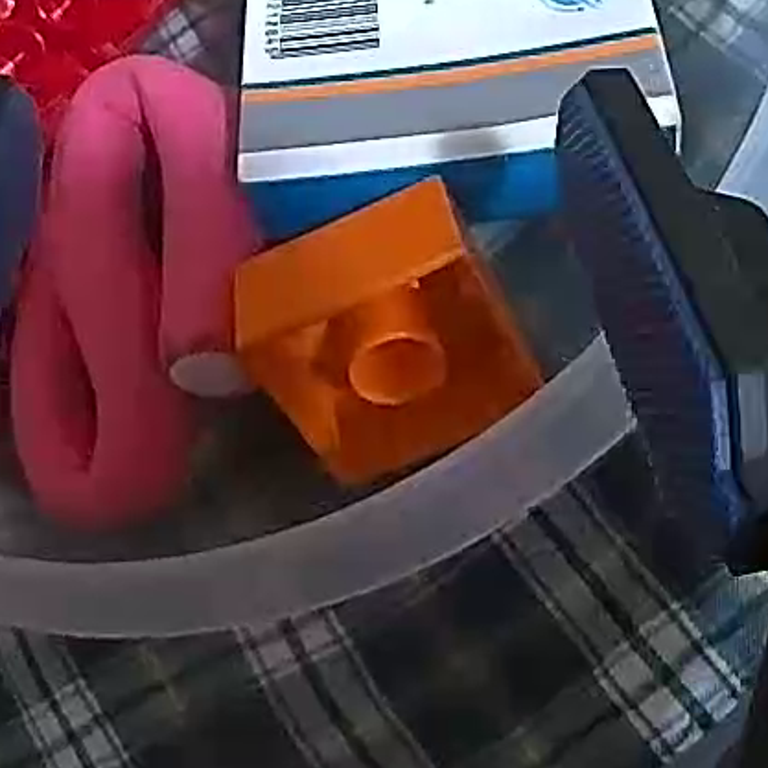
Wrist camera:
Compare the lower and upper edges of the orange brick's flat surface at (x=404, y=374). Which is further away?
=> The lower edge.
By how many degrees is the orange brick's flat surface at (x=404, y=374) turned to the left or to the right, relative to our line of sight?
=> To the right by 9 deg.
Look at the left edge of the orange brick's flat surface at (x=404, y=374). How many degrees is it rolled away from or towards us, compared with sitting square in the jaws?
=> Towards us by 3 deg.
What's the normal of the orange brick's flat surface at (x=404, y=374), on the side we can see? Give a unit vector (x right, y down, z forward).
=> (0.11, 0.64, -0.76)
